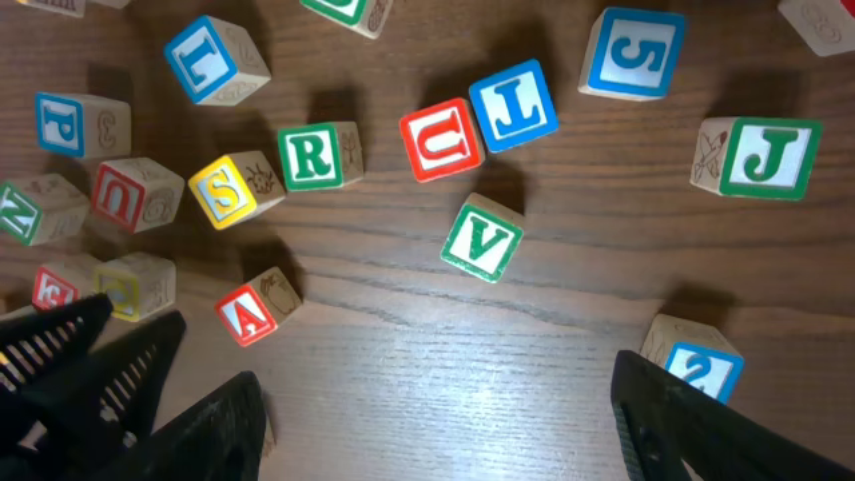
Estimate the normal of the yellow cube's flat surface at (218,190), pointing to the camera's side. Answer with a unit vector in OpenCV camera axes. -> x=-0.21, y=0.28, z=-0.94
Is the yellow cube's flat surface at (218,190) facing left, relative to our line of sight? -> yep
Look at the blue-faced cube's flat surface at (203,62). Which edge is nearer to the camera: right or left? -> right
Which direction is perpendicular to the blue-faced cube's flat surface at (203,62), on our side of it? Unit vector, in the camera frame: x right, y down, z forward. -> x=-0.21, y=0.28, z=-0.94
